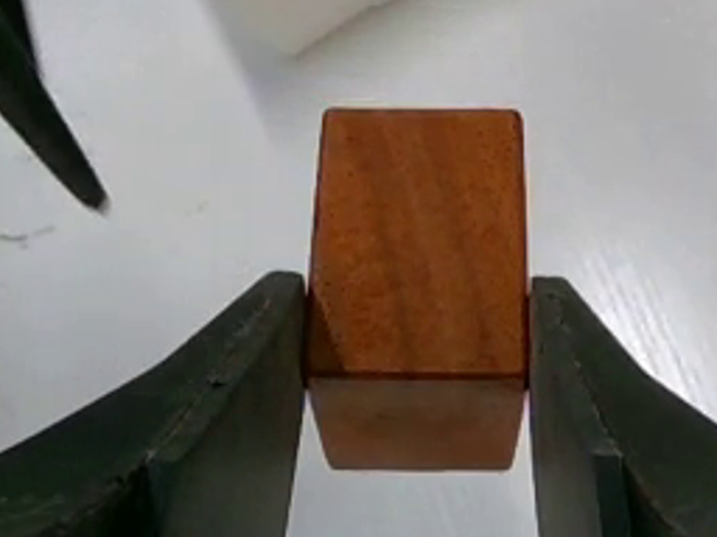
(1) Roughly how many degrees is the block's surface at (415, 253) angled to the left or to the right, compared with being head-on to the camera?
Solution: 0 deg
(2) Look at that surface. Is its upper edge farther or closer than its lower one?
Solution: farther
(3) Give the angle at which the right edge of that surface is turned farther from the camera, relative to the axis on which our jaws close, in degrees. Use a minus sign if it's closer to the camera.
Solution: 3
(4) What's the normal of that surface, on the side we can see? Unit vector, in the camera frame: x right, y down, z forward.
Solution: [-0.04, -0.42, -0.90]
